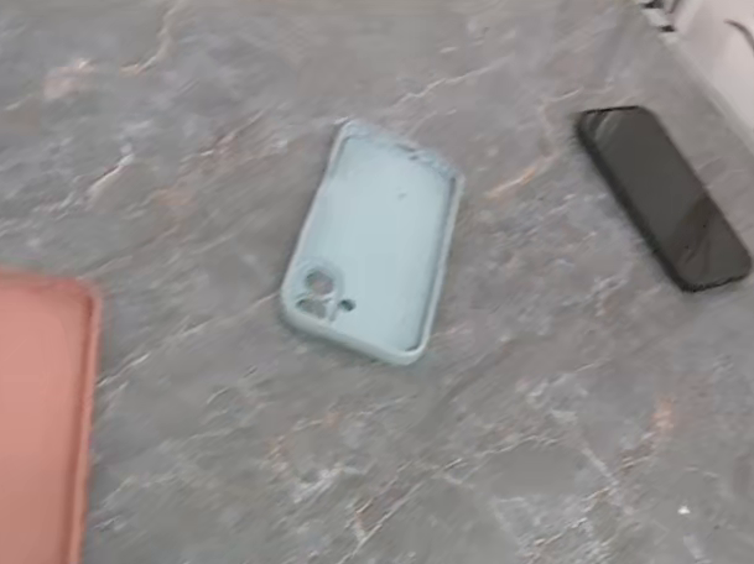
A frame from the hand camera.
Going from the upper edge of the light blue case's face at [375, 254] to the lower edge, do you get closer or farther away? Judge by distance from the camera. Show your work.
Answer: Normal (right, down, forward): (0.25, -0.65, -0.72)
Result: Closer.
